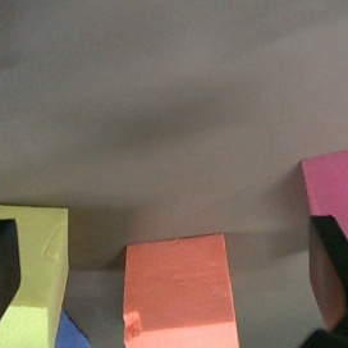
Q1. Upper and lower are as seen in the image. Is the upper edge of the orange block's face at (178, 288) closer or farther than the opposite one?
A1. farther

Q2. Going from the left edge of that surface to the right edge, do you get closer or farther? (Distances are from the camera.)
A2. closer

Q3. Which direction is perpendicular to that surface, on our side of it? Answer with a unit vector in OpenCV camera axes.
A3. [-0.16, -0.70, -0.70]

